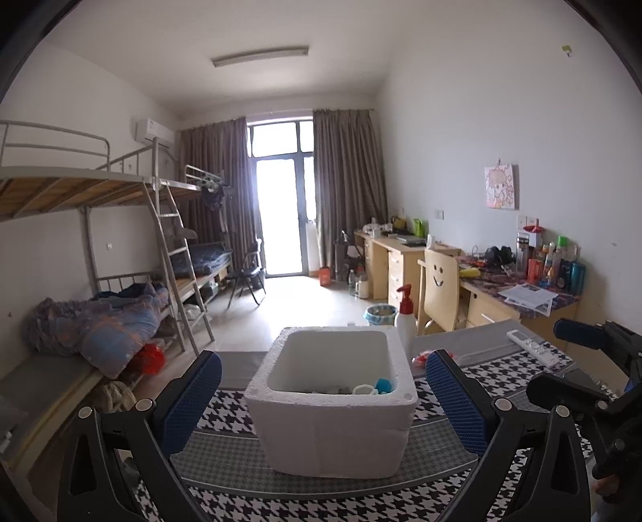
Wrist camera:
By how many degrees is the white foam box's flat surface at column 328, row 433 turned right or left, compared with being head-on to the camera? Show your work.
Normal (right, down, forward): x=-0.12, y=0.21, z=-0.97
Result: 8 degrees left.
